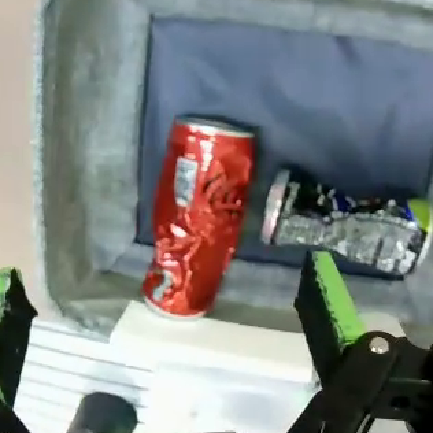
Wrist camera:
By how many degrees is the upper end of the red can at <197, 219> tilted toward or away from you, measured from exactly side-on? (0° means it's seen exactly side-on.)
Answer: 16° toward
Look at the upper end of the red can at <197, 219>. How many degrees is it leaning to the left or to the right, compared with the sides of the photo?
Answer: 12° right
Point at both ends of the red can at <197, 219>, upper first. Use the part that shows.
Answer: <217, 122> and <175, 315>
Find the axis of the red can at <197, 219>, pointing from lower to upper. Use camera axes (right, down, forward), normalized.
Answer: [0.21, -0.95, -0.25]
